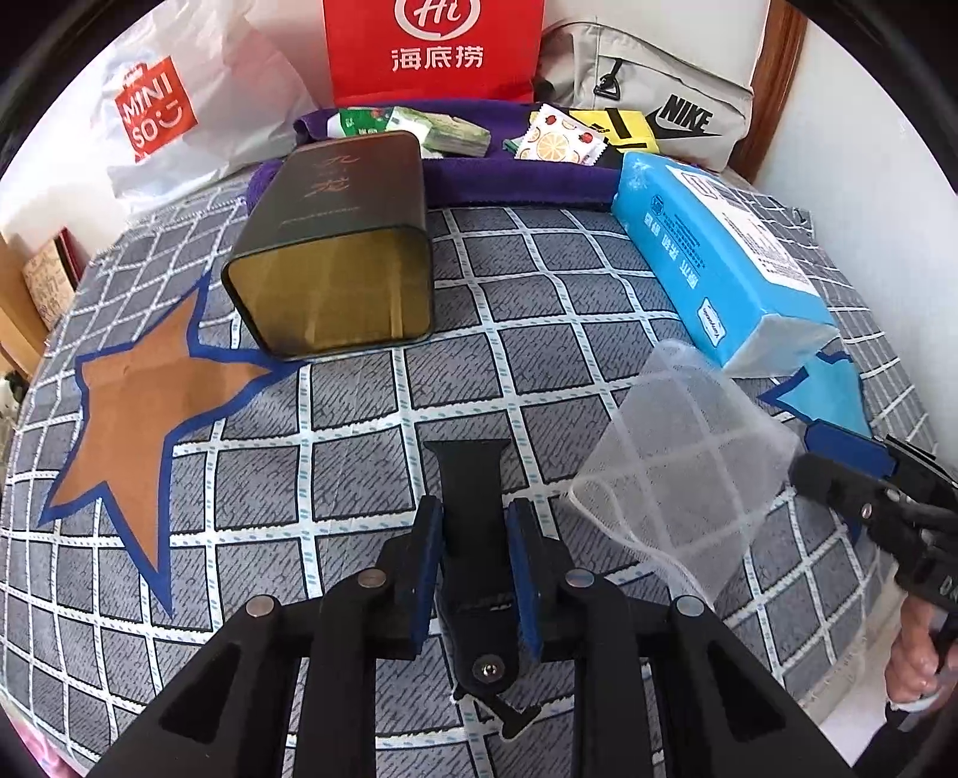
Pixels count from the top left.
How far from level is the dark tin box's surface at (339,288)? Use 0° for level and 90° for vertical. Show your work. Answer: Normal (right, down, forward): (0.16, 0.84, -0.51)
Up: (0.08, -0.54, -0.84)
Result: 89 degrees
